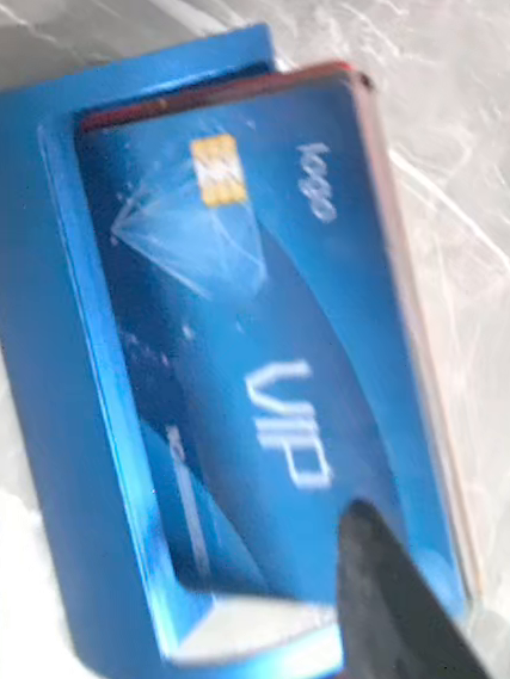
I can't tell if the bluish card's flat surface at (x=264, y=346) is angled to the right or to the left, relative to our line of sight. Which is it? To the left
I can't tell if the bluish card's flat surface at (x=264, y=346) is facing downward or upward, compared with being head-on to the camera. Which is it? Downward
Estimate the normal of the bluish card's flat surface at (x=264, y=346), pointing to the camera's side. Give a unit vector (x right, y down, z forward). [-0.25, 0.43, -0.87]
